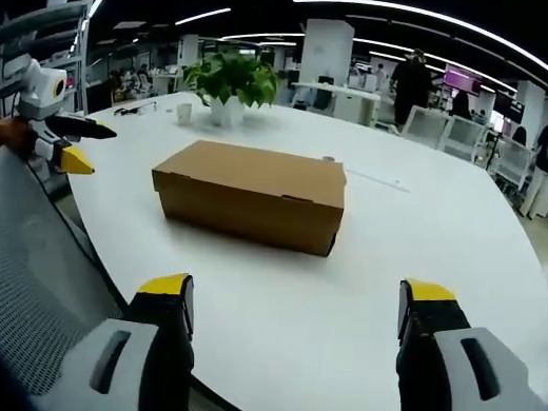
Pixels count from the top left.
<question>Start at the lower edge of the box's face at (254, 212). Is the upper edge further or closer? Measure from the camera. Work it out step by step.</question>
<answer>Normal (right, down, forward): x=-0.26, y=0.58, z=-0.78
Result: closer</answer>
